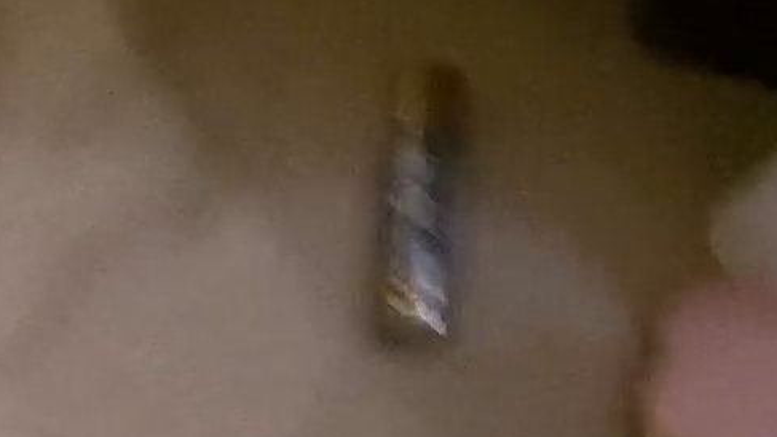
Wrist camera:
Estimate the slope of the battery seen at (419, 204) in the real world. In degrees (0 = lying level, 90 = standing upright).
2 deg.
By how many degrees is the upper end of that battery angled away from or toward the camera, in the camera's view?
Away by 20 deg.
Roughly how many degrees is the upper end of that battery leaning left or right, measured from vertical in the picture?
Right by 4 deg.
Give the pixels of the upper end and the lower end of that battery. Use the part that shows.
(430, 62) and (410, 347)
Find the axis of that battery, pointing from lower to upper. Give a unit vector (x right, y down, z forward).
x=0.07, y=-0.95, z=0.31
